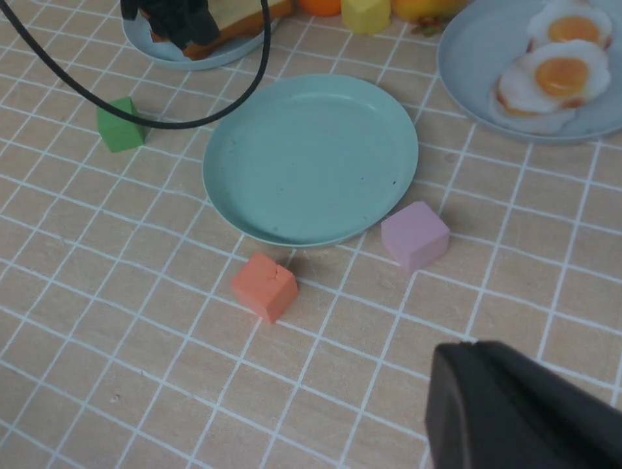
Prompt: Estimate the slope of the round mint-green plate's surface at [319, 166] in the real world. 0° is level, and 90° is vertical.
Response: 1°

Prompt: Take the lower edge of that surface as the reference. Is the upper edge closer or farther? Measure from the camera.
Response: farther

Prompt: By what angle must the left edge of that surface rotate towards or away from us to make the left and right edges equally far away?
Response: turn it 9° towards us

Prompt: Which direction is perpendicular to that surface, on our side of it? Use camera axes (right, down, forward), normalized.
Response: x=-0.13, y=-0.50, z=-0.85

